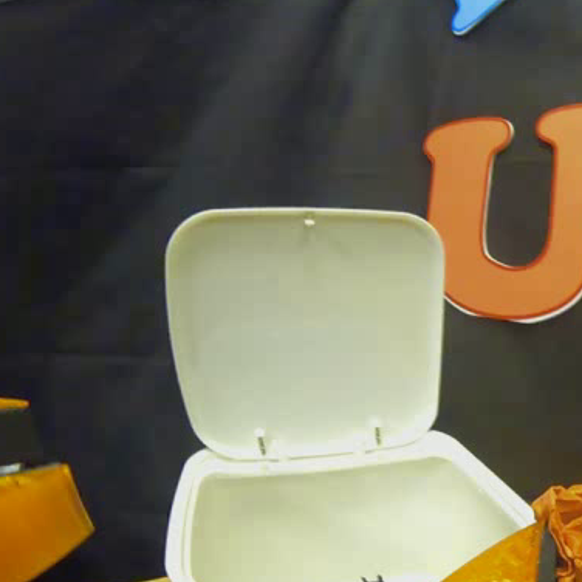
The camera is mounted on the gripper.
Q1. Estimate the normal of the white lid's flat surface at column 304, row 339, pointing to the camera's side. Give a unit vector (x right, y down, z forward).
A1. (0.04, 0.19, -0.98)

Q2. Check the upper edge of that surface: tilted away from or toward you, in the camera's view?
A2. toward

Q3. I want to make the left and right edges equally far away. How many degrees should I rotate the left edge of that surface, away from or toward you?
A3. turn it away from me by 4 degrees

